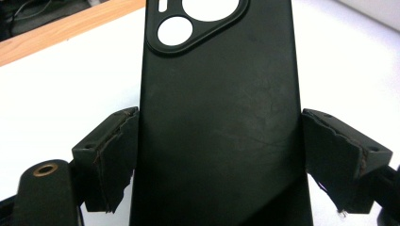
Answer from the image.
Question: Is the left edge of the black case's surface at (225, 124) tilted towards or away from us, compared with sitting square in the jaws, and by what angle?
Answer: 2 deg away

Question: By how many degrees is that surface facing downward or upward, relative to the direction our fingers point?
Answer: 27 deg up

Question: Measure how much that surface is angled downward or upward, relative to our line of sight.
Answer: 6 deg up

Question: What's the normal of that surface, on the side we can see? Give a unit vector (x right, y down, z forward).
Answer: [-0.03, -0.16, -0.99]

